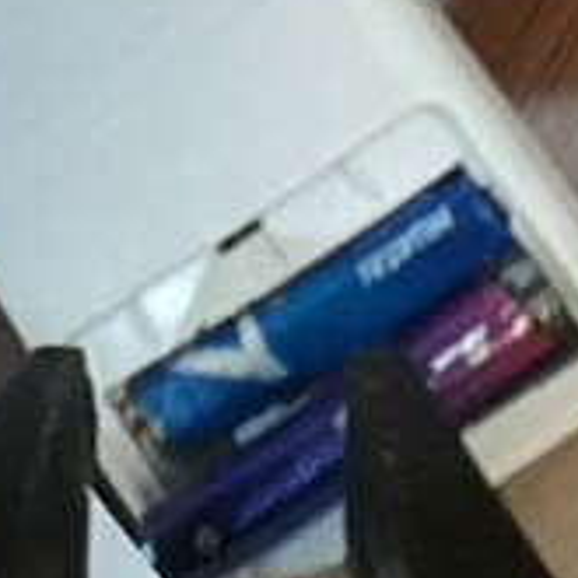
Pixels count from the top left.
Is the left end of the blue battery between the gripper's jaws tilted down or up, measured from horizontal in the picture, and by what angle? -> down by 32 degrees
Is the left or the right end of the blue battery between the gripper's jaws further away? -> the left end
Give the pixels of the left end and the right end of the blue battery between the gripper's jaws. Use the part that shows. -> (138, 426) and (497, 205)
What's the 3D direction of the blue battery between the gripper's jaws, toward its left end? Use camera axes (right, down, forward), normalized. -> x=-0.78, y=0.50, z=0.37
